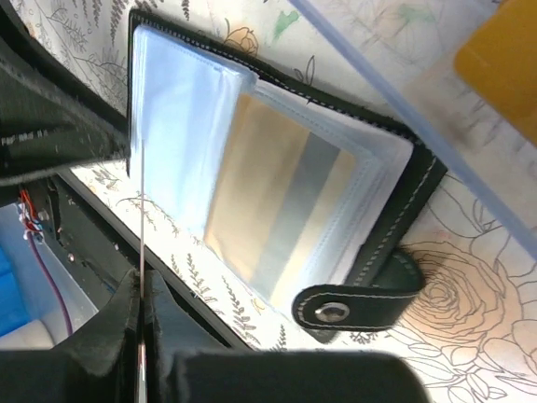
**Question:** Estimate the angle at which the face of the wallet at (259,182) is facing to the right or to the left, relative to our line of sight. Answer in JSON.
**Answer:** {"direction": "left", "degrees": 40}

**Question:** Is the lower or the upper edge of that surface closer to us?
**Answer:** upper

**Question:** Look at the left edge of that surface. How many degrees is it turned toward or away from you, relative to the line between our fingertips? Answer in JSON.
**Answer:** {"direction": "away", "degrees": 52}

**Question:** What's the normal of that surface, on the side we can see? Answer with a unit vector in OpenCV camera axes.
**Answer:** [-0.60, 0.32, -0.73]

